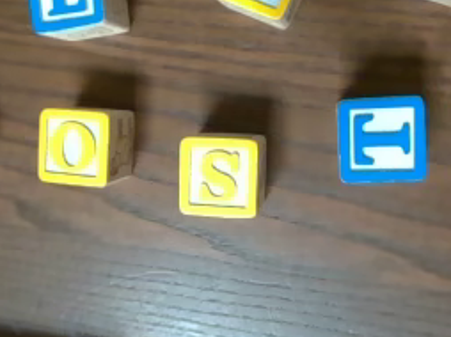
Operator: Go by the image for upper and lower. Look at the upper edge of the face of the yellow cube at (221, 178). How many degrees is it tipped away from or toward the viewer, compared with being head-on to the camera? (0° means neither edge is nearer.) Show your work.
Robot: Normal (right, down, forward): x=-0.17, y=0.11, z=-0.98
Result: toward the viewer by 7 degrees
